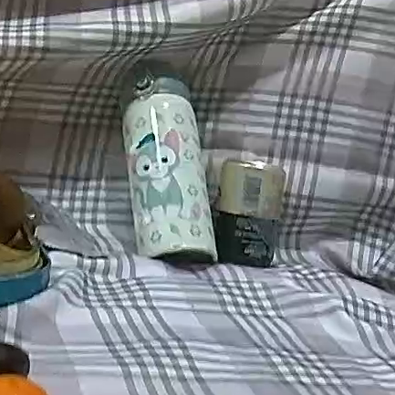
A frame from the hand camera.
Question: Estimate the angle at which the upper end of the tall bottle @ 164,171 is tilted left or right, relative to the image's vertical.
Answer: 7° left

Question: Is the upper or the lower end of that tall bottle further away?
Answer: upper

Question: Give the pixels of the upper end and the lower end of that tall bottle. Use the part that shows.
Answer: 153,78 and 175,266

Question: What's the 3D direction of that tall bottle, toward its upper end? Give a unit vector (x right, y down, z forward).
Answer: [-0.10, -0.91, 0.41]

